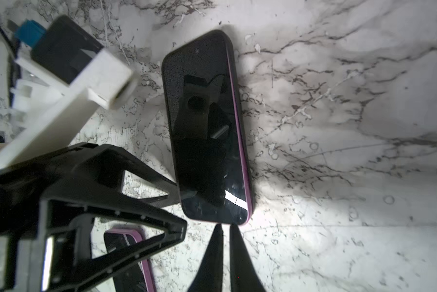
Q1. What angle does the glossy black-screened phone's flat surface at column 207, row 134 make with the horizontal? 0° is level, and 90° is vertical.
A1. 1 degree.

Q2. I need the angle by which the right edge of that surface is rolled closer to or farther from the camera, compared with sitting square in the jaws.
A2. Closer to the camera by 23 degrees.

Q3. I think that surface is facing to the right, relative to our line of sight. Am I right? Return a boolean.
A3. False

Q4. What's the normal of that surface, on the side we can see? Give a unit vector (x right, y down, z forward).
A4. x=-0.43, y=0.14, z=-0.89

